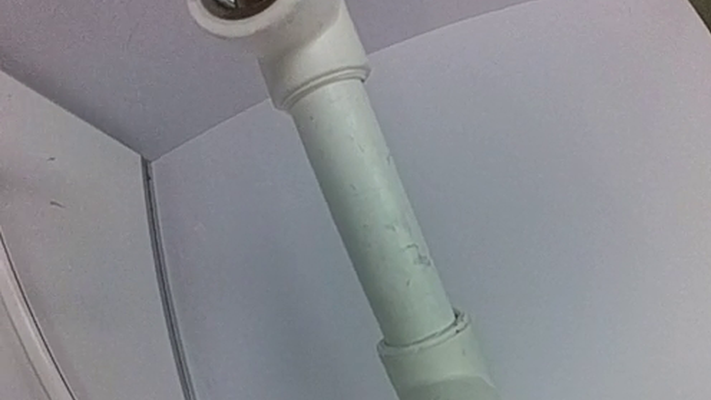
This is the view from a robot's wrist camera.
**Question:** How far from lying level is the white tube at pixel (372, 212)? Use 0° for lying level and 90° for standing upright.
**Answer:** 1 degree

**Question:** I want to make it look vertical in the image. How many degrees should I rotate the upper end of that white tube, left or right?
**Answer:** turn it 22 degrees right

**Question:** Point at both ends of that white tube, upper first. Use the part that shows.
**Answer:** (321, 86) and (424, 338)

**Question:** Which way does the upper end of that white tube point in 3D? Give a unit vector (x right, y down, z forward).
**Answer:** [-0.38, -0.92, 0.02]

